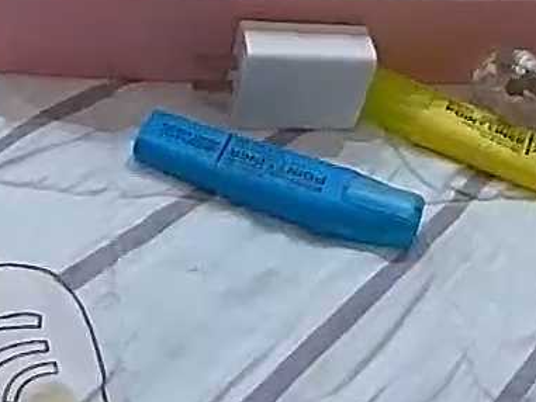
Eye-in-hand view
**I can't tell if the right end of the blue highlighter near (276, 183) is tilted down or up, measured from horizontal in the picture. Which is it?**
down

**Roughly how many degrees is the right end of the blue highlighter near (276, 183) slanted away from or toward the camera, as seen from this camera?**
6 deg toward

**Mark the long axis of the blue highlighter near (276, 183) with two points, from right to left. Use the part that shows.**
(419, 232) and (135, 129)

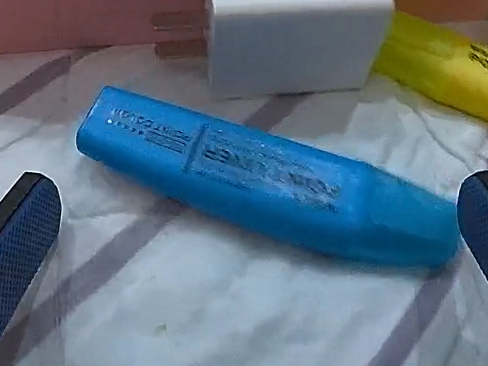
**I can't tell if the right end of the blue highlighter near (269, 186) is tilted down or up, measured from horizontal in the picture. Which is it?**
down

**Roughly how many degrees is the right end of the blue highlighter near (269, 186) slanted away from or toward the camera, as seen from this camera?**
4 deg toward

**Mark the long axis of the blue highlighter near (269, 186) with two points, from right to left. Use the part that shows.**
(458, 244) and (85, 112)

